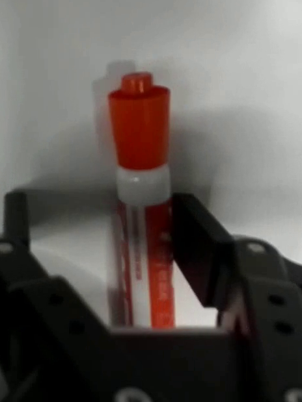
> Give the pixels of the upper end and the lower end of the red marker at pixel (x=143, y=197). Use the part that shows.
(x=136, y=73) and (x=150, y=327)
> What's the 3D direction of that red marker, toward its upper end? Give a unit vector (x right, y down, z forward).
(-0.03, -0.88, -0.48)
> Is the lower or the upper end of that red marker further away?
the lower end
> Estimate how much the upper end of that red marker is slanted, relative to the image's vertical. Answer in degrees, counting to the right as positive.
-3
